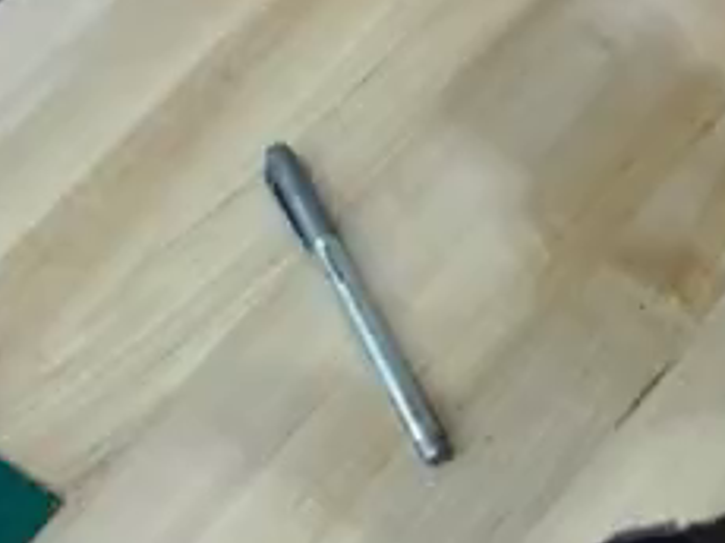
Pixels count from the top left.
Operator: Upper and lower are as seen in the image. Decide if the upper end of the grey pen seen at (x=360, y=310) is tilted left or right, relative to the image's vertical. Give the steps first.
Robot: Ends: upper (x=271, y=146); lower (x=442, y=461)
Result: Left
